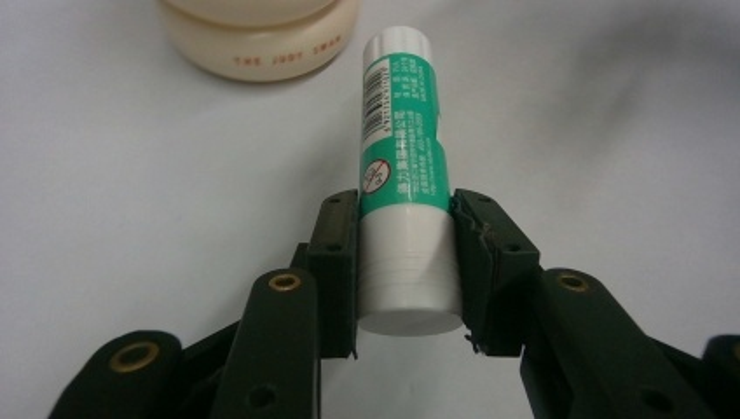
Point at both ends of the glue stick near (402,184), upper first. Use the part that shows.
(398,26) and (406,334)
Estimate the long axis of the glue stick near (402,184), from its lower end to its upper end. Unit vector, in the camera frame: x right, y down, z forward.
[0.02, -0.89, 0.46]
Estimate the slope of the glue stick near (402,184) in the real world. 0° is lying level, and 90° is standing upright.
2 degrees.
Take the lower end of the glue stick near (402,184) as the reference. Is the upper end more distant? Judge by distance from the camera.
Yes.
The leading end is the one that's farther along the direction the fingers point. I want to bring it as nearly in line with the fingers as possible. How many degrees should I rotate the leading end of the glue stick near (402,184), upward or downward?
Turn it downward by 45 degrees.
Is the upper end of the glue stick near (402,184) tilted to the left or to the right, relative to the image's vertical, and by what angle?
To the left by 2 degrees.
